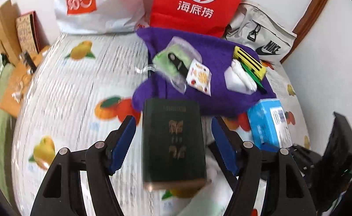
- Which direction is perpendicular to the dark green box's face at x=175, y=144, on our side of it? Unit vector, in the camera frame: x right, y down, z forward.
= [0.25, -0.39, -0.88]
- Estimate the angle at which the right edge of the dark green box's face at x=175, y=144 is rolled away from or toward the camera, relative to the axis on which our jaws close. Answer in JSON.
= {"direction": "away", "degrees": 13}
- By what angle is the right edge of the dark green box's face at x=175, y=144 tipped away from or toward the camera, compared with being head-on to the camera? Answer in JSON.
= {"direction": "away", "degrees": 14}
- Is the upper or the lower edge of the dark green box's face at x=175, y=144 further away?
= The upper edge.
